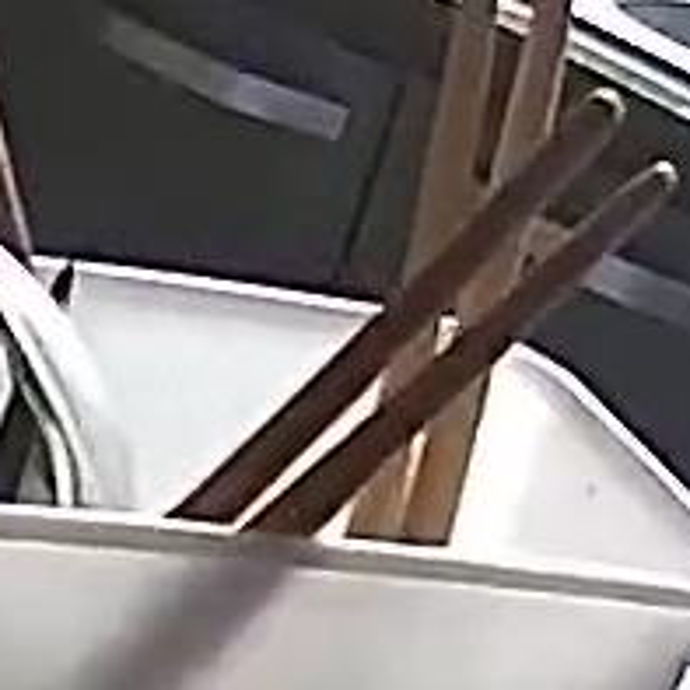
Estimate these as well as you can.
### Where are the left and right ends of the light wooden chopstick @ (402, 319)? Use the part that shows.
(189, 532) and (613, 109)

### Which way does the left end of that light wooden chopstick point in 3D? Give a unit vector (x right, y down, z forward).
(-0.68, 0.69, 0.24)

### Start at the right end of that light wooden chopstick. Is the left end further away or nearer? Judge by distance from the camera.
Further away

